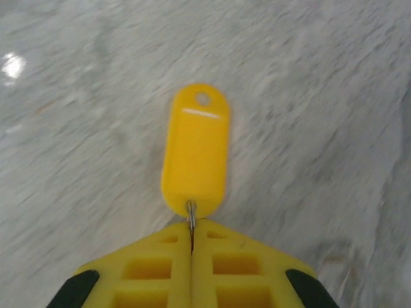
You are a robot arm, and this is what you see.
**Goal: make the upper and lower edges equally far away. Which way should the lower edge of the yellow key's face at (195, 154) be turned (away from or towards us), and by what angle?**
turn it 5° away from us

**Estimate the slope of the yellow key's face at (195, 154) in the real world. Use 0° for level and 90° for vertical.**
1°

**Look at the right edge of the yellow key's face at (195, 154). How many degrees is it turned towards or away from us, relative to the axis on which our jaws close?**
10° away from us

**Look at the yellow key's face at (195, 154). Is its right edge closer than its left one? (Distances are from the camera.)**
no

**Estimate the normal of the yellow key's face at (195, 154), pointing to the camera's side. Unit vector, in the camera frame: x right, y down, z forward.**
(0.23, -0.09, -0.97)

